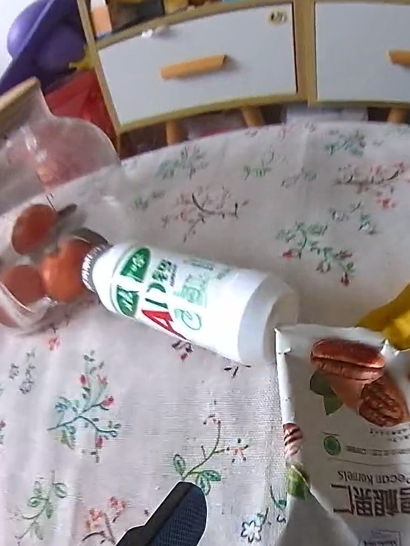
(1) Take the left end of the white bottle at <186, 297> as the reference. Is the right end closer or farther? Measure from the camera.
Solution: Closer.
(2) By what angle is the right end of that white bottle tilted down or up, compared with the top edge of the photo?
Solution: Down by 19°.
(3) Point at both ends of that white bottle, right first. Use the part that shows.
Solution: <292, 334> and <82, 262>
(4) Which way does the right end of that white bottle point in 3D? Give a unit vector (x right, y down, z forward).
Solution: x=0.79, y=0.25, z=-0.56
